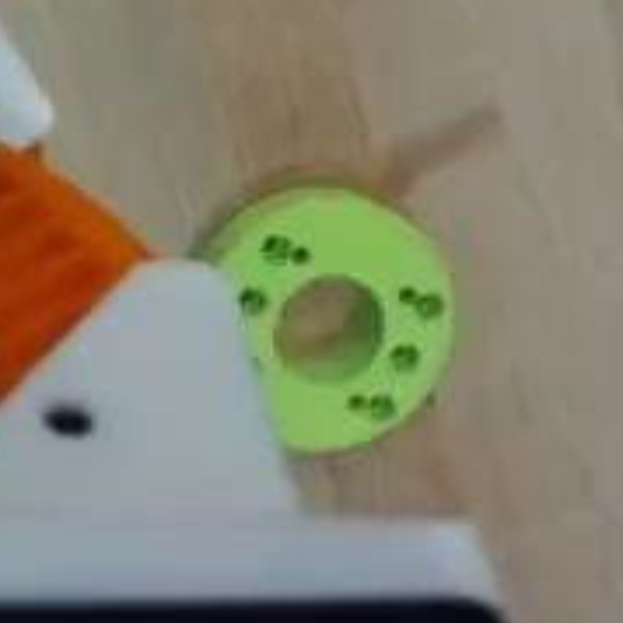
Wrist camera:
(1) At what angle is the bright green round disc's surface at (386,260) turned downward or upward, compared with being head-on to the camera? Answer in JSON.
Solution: {"direction": "down", "degrees": 19}
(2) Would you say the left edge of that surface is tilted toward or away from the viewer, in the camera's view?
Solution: Toward.
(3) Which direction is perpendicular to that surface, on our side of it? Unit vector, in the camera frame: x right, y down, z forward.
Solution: x=0.38, y=0.33, z=-0.86
